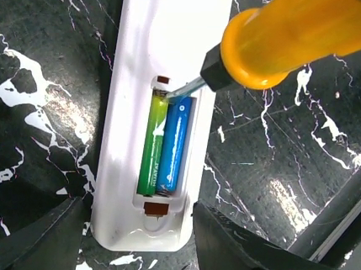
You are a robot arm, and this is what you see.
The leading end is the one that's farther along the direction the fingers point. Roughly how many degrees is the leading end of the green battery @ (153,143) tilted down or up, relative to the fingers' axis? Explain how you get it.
Ends: upper (161,90); lower (145,195)
Axis, lower to upper (right, down, forward): x=0.15, y=-0.99, z=-0.04
Fingers: x=-0.07, y=-0.70, z=0.71
Result: 49° up
